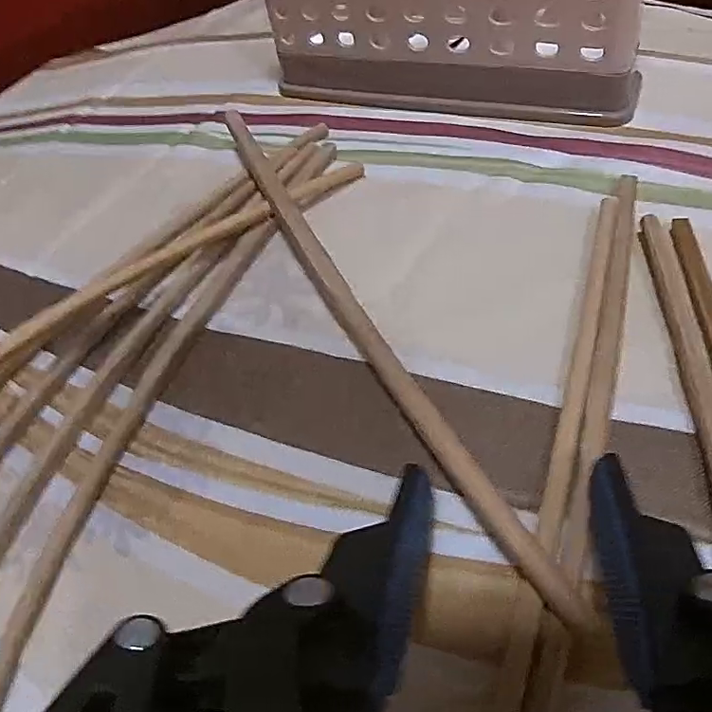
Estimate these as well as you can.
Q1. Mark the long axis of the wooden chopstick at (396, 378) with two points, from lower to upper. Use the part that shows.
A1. (586, 630) and (225, 113)

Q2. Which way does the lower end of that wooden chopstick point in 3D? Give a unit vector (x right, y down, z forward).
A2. x=0.42, y=0.65, z=-0.64

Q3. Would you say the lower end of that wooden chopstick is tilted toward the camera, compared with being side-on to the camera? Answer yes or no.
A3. yes

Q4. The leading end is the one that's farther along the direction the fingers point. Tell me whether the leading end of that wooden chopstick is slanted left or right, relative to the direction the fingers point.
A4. left

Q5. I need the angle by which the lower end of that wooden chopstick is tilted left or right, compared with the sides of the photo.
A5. 35 degrees right

